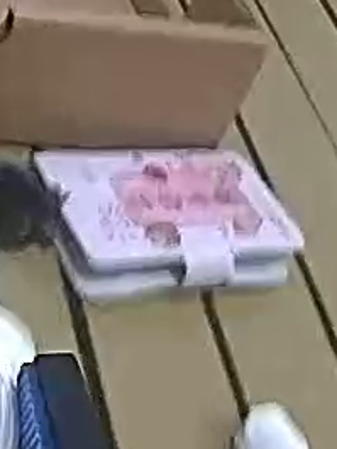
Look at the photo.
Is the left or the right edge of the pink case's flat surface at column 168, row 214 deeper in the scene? Right
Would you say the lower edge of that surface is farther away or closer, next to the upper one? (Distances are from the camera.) Closer
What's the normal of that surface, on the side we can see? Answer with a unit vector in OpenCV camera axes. x=0.31, y=-0.76, z=-0.57
